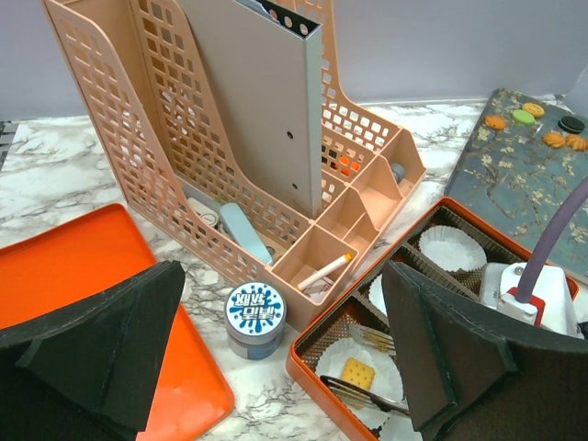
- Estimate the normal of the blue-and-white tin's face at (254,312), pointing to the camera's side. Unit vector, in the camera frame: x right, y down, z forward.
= (0.05, -0.59, -0.81)
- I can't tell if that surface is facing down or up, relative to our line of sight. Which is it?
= Up
